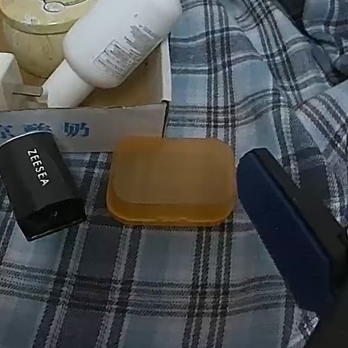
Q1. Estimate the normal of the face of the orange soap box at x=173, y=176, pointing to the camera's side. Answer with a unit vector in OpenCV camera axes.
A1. (0.06, -0.49, -0.87)

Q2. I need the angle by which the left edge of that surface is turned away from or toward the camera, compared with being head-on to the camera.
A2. 4 deg toward.

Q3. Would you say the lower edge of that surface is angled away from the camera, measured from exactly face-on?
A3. No.

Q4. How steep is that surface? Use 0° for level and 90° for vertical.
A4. 2 deg.

